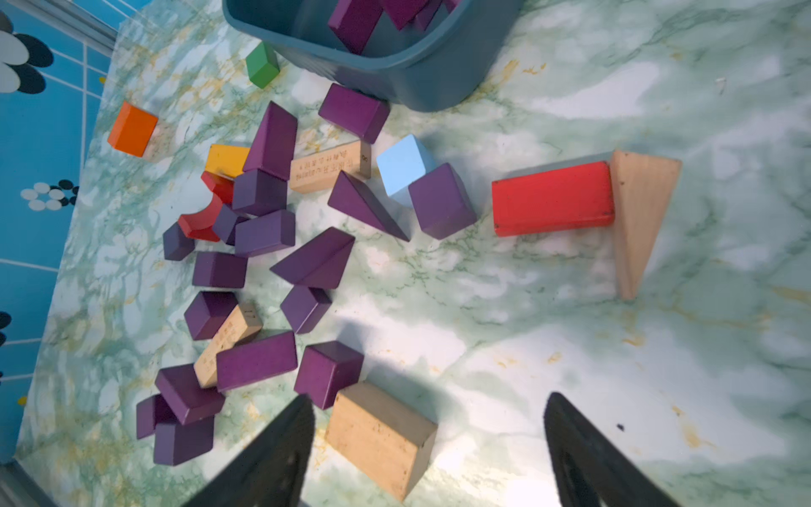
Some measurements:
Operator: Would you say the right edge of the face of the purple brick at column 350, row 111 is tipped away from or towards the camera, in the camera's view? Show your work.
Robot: Normal (right, down, forward): (-0.42, -0.16, -0.89)
Result: Towards
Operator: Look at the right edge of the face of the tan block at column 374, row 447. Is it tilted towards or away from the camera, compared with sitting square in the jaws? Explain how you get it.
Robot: Normal (right, down, forward): (-0.46, -0.15, -0.88)
Line between the fingertips: (1.00, 0.01, -0.06)
Result: Towards
